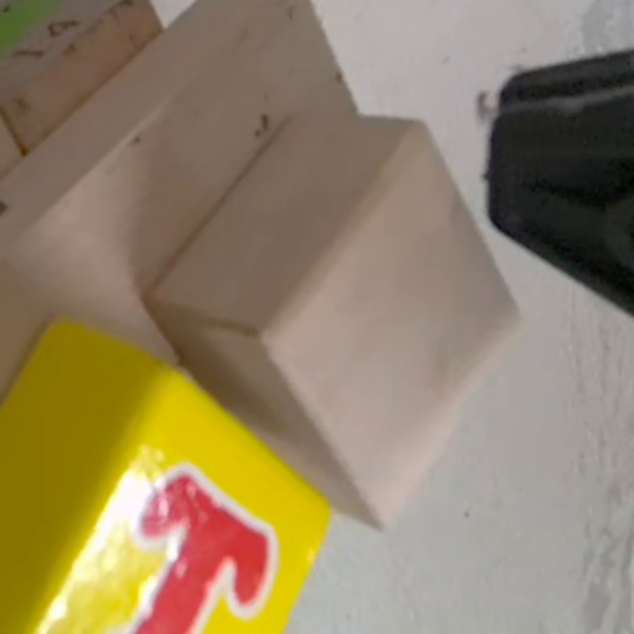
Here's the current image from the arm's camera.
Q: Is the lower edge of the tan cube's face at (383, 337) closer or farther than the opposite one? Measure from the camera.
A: farther
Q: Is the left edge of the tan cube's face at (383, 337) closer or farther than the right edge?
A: closer
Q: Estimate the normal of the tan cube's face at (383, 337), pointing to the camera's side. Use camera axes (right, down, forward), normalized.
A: (0.71, 0.17, -0.68)
